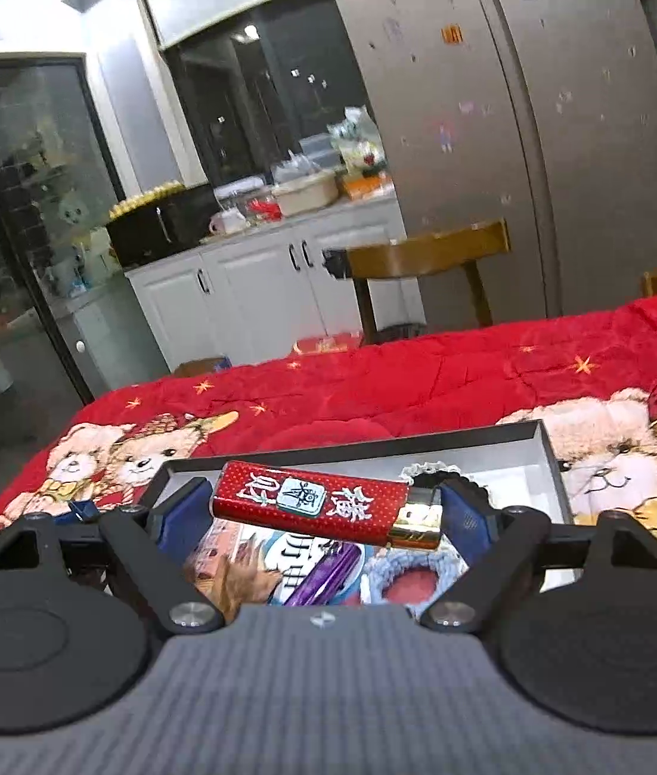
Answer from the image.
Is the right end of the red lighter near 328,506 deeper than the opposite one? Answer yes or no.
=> No
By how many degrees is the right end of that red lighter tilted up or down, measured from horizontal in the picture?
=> Down by 9°
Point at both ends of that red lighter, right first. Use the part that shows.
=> 442,522 and 214,484
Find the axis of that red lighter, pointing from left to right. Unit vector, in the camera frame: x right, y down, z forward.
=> [0.98, 0.12, -0.17]
